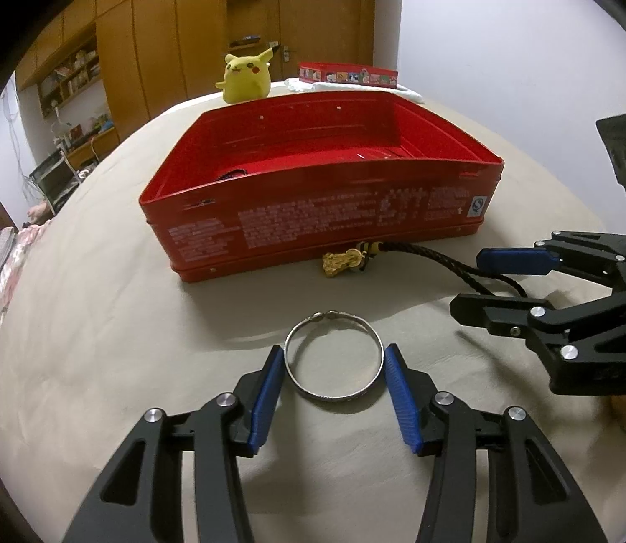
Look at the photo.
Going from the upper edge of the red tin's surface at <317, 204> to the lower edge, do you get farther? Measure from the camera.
Yep
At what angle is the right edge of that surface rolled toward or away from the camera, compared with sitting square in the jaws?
13 degrees away from the camera
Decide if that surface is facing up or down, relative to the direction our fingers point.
Down
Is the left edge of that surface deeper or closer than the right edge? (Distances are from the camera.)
Closer
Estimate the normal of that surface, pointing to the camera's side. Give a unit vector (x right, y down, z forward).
x=0.18, y=0.72, z=-0.67
